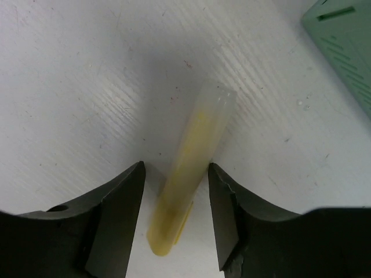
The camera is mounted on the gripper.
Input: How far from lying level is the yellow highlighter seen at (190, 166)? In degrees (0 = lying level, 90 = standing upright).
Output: 6 degrees
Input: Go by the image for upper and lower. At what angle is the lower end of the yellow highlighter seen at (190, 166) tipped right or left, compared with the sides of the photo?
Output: 22 degrees left
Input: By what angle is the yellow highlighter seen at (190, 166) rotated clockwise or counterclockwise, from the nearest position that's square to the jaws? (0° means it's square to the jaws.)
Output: 24 degrees clockwise
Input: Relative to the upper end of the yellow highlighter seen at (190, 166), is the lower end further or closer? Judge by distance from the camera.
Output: further
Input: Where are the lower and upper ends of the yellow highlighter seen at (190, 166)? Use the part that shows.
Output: (154, 253) and (222, 84)
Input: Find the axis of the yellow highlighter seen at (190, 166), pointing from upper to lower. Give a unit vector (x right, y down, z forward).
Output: (-0.35, 0.91, 0.23)
